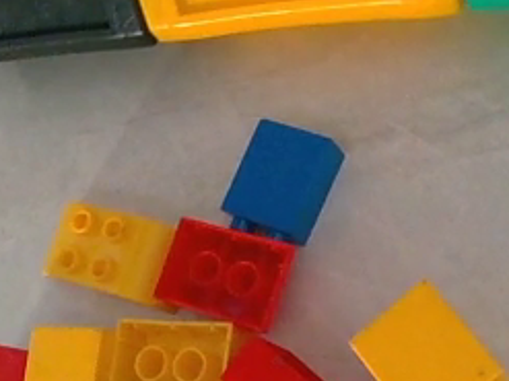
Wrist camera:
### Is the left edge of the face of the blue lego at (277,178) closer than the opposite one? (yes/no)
no

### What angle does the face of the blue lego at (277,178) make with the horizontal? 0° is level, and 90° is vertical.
1 deg

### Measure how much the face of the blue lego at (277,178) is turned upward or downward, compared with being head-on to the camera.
23 deg up

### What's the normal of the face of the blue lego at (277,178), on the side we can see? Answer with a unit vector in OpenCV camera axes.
[-0.40, -0.35, -0.85]

